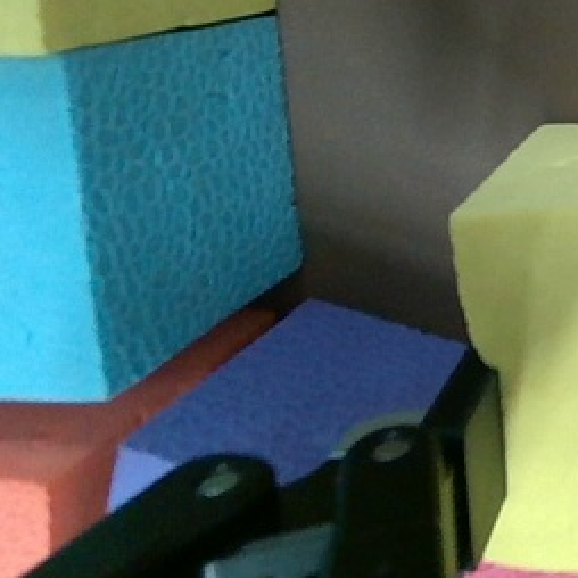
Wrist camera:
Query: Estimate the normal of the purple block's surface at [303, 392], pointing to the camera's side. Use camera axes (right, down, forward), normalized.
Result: (0.07, -0.90, -0.44)
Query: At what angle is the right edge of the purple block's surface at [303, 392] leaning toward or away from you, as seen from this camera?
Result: away by 6 deg
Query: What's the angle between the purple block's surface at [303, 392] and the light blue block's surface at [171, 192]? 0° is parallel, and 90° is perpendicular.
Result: 76 deg
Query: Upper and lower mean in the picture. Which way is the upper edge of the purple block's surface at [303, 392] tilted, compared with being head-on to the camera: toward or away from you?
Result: away
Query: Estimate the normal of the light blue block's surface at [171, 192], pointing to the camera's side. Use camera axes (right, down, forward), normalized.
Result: (0.85, 0.05, -0.53)
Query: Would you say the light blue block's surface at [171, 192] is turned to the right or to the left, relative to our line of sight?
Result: right
